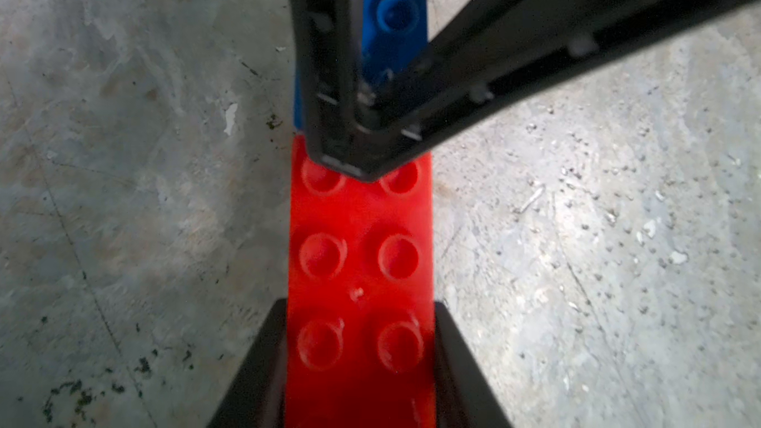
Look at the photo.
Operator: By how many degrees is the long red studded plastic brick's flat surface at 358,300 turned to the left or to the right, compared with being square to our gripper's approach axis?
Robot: 1 degree to the left
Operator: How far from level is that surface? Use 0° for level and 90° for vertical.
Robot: 3 degrees
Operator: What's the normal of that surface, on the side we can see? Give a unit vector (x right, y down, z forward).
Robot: [0.04, 0.05, -1.00]
